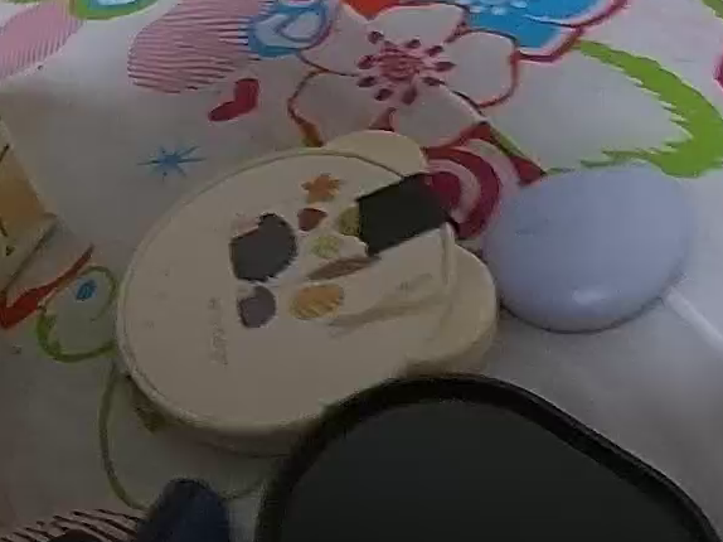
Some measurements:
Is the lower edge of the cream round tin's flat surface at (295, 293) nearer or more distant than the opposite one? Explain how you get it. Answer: Normal (right, down, forward): [-0.20, -0.63, -0.75]
Result: nearer
